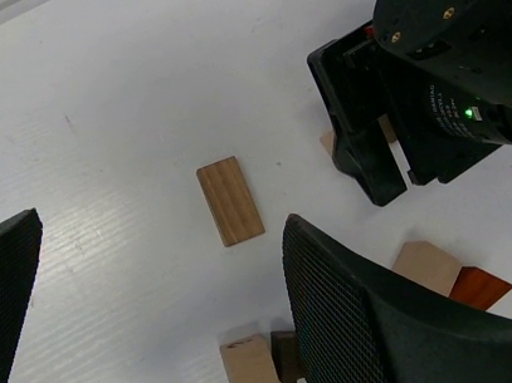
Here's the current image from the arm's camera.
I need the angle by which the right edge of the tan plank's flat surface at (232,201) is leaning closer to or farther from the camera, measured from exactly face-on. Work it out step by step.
Normal (right, down, forward): (0.16, -0.13, -0.98)
Result: 7° farther
